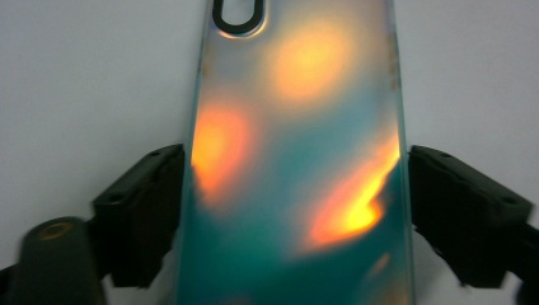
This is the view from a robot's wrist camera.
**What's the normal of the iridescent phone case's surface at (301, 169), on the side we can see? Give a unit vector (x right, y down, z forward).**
(-0.02, -0.26, -0.97)

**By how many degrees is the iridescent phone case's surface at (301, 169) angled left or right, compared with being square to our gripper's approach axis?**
1° left

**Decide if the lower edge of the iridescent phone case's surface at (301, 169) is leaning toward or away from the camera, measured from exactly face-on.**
Toward

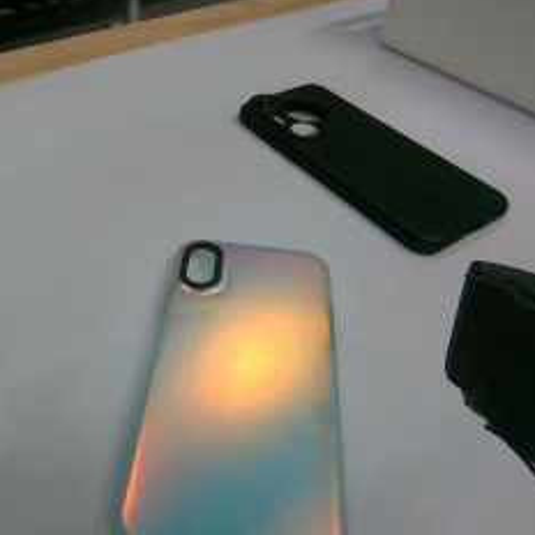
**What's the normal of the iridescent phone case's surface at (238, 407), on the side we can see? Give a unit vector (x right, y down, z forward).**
(0.18, -0.66, -0.73)

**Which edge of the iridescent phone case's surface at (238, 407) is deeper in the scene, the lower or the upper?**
Upper

